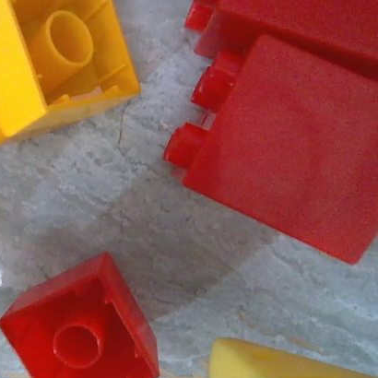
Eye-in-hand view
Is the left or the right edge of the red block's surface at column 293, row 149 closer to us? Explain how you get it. Normal (right, down, forward): x=0.11, y=0.12, z=-0.99
Result: the left edge
